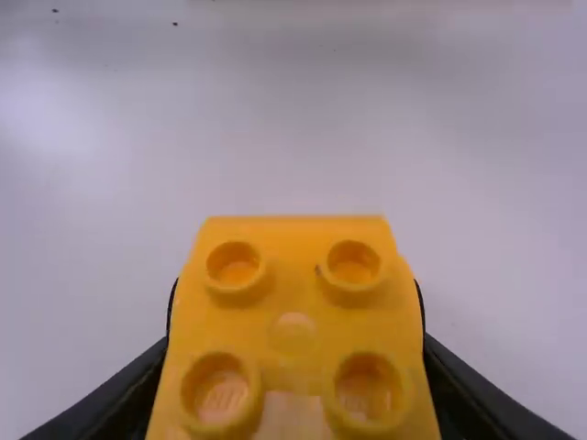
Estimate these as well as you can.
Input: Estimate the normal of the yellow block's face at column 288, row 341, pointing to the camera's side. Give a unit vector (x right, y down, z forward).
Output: x=-0.02, y=-0.55, z=-0.83
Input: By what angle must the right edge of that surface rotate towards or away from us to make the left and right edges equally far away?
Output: turn it 2° away from us
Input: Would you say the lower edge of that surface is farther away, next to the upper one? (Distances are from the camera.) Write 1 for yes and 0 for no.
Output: 0
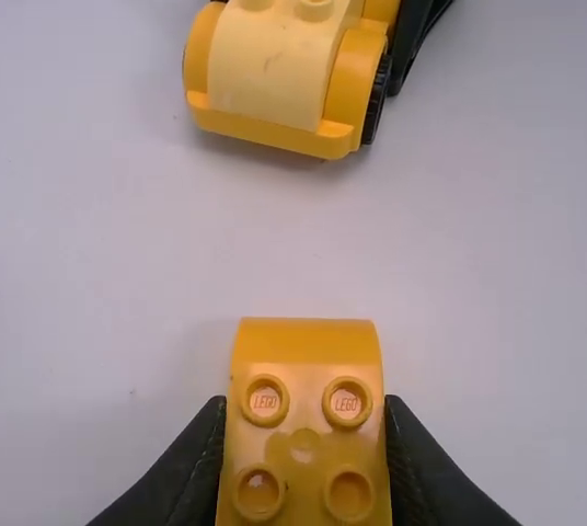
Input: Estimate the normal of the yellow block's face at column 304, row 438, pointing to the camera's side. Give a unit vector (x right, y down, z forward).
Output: x=-0.01, y=-0.43, z=-0.90
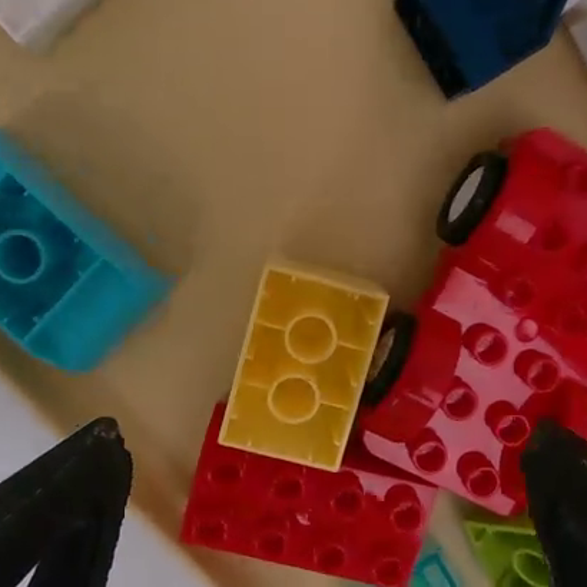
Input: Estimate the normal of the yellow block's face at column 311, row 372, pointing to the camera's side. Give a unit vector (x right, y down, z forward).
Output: x=-0.06, y=0.16, z=-0.99
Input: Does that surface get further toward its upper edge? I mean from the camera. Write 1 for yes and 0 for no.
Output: 0
